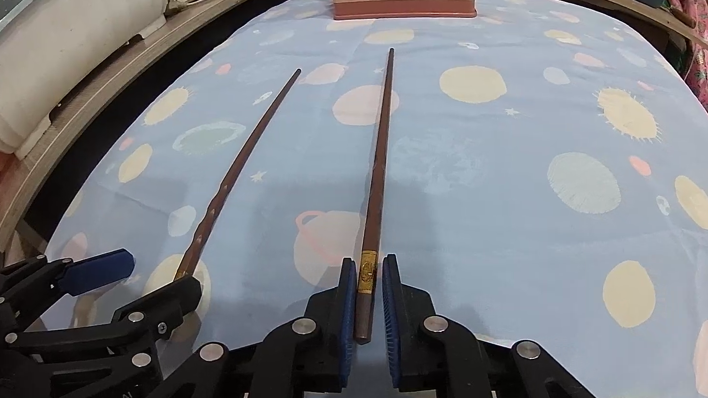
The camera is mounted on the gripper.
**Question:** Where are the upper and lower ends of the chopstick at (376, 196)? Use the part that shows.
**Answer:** (391, 48) and (359, 343)

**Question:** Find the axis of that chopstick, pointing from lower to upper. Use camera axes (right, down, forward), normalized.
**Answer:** x=0.13, y=-0.79, z=0.59

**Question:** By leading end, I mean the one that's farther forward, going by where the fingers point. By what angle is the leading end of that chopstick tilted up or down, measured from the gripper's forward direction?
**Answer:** up by 37 degrees

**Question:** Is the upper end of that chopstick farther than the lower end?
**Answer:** yes

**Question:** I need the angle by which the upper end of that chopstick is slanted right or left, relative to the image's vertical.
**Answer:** right by 6 degrees

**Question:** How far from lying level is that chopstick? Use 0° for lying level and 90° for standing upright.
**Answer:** 1 degree

